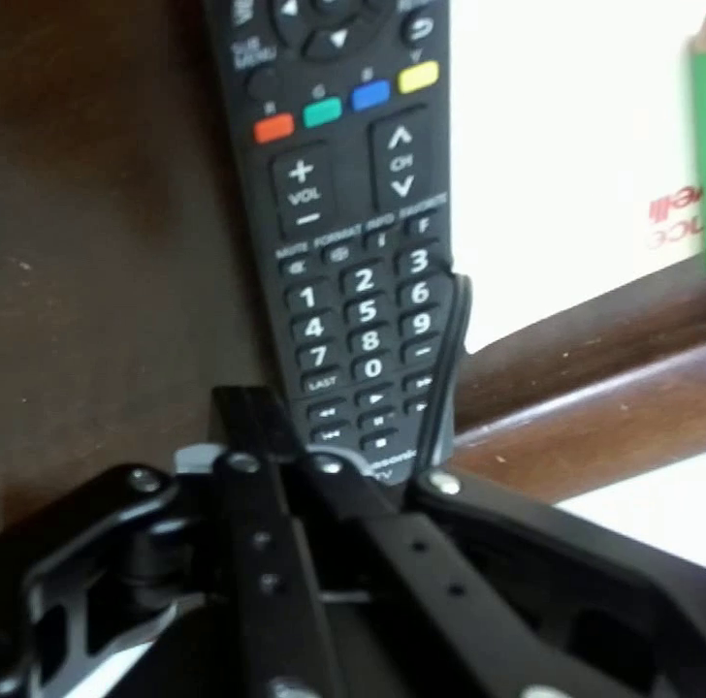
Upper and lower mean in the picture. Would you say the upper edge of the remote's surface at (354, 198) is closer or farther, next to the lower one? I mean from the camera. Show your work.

Normal (right, down, forward): x=0.37, y=0.62, z=-0.69
Result: Closer.

